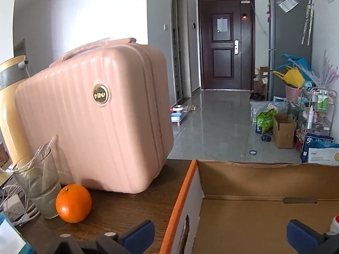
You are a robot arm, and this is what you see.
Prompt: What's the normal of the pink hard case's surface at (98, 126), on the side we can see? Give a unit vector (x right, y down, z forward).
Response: [-0.29, 0.39, -0.87]

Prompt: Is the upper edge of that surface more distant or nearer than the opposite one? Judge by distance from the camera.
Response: Nearer.

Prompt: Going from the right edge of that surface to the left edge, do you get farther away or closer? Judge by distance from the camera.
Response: Farther away.

